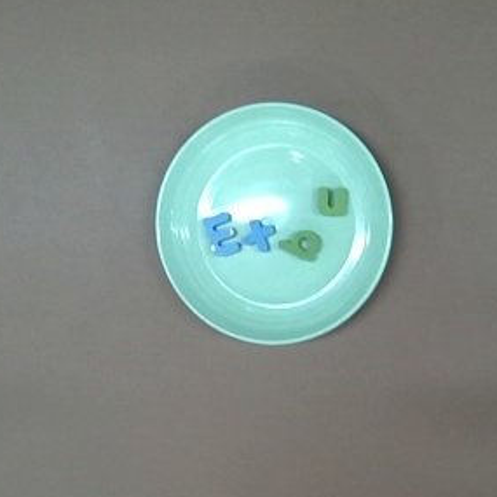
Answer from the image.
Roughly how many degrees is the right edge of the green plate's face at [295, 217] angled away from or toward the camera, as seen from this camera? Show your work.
Normal (right, down, forward): (-0.17, 0.02, -0.99)
Result: 6 deg toward
